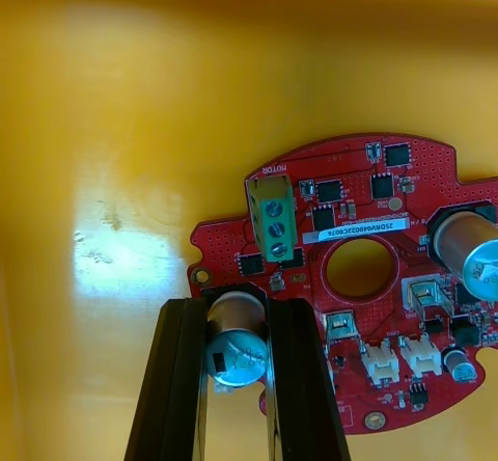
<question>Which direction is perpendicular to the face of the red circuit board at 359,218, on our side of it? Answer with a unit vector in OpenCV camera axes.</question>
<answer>(0.04, 0.52, -0.85)</answer>
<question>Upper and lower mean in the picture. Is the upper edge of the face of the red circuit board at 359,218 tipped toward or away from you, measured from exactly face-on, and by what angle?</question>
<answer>31° toward me</answer>
